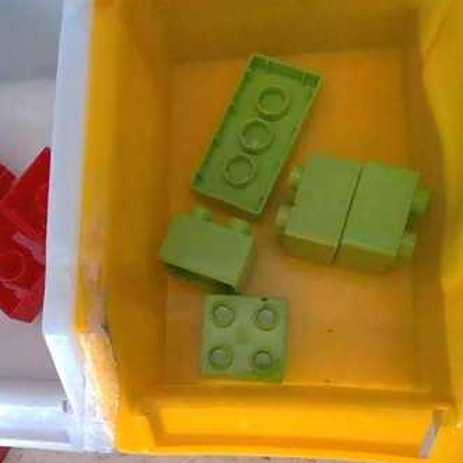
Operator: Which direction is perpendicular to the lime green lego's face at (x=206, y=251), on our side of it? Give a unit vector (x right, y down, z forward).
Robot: x=-0.06, y=-0.25, z=-0.97
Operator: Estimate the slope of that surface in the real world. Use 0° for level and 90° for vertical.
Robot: 2°
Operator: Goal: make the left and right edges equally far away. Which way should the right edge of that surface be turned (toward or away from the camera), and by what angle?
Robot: turn it 6° away from the camera
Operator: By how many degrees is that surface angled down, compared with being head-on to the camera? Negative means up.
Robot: -13
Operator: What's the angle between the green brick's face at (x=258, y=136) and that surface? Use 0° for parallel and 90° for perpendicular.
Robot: 3°
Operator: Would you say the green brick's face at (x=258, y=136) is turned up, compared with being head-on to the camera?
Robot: yes
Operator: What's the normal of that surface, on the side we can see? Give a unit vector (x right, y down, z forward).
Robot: x=-0.07, y=-0.30, z=-0.95
